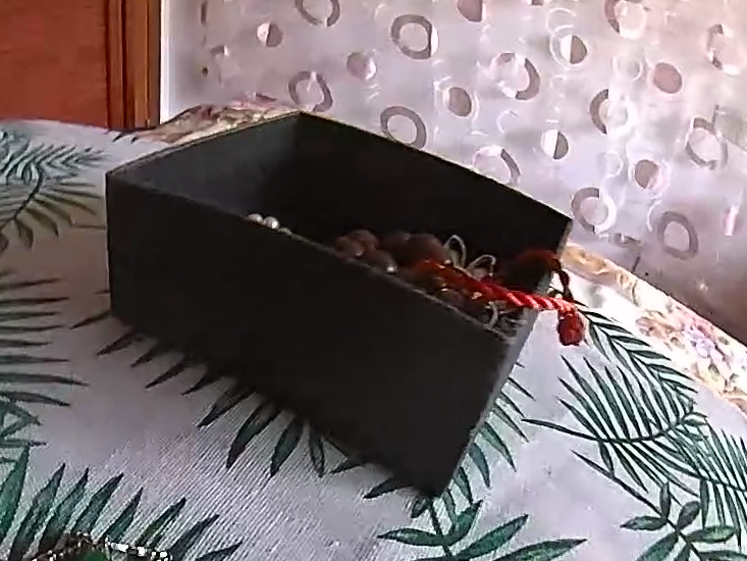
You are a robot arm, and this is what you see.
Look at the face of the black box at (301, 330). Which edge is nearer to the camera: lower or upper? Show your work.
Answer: Normal (right, down, forward): [-0.41, 0.35, -0.84]
Result: the upper edge
